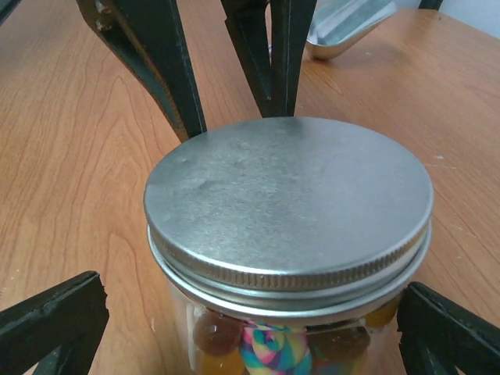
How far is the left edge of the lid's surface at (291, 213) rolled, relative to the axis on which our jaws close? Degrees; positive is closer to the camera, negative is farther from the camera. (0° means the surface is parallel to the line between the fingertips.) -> -5
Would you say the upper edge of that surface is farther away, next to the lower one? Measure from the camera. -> yes
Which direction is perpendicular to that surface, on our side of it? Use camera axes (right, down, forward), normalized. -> x=-0.09, y=-0.78, z=-0.61
